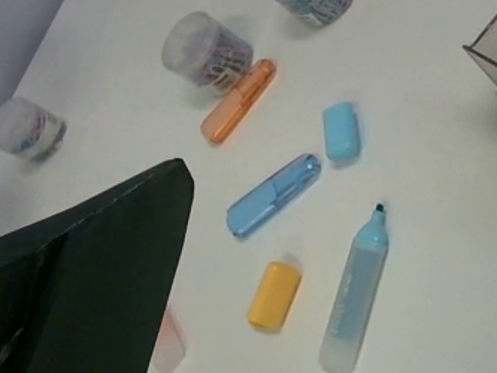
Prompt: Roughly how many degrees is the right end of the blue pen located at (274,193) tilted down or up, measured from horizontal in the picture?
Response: 37° up

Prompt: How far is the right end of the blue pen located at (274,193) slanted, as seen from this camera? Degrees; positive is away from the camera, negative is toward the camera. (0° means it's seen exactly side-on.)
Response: -22

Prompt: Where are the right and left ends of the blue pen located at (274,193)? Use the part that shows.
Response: (319,159) and (228,228)

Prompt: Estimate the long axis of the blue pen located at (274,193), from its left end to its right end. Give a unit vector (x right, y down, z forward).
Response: [0.73, -0.56, -0.40]

